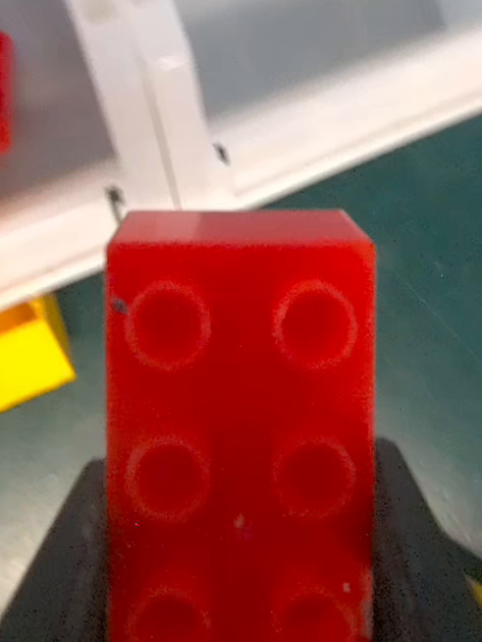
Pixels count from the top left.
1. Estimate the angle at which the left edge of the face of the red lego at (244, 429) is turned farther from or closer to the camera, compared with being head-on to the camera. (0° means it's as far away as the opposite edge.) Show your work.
Normal (right, down, forward): (0.04, 0.33, -0.94)
Result: closer by 3 degrees
